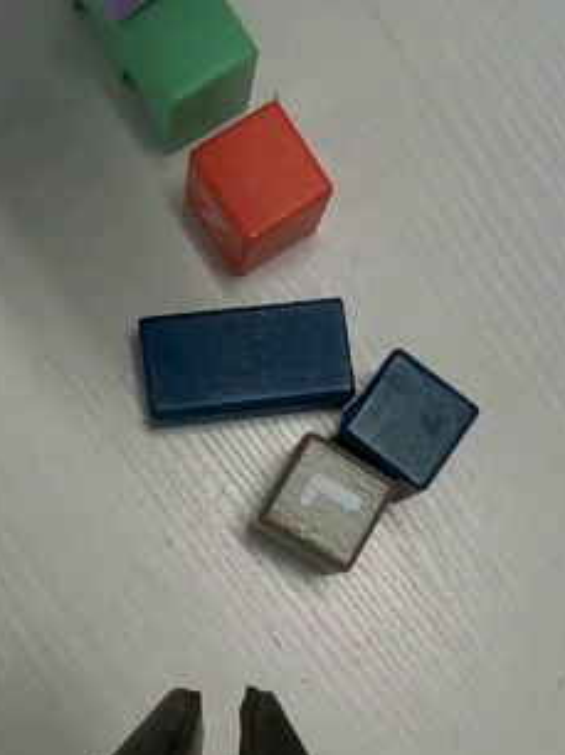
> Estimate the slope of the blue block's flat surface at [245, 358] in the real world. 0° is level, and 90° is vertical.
1 degree
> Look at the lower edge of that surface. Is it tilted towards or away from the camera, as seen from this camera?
Towards the camera
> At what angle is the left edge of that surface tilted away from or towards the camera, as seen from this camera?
Towards the camera by 5 degrees
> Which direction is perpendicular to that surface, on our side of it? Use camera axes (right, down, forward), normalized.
[0.11, -0.23, -0.97]
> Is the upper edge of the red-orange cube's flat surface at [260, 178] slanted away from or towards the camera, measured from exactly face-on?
Away from the camera
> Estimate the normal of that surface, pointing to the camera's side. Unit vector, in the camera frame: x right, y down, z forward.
[0.13, -0.23, -0.97]
